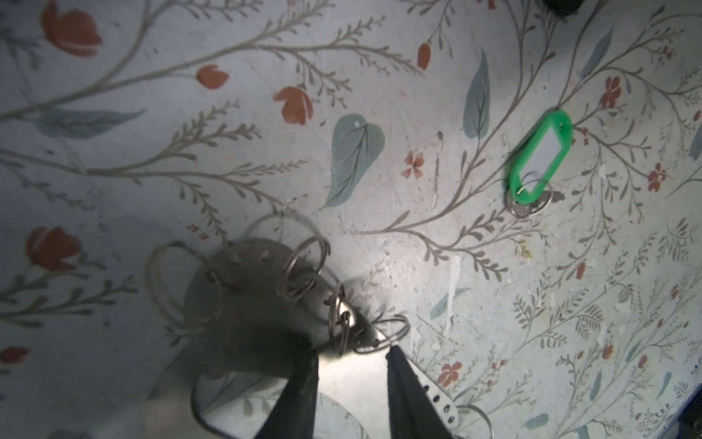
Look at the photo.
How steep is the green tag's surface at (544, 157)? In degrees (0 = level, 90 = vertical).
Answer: 2 degrees
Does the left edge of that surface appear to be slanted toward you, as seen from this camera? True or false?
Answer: True
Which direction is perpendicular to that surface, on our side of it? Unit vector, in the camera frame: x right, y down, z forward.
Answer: [0.34, 0.15, -0.93]
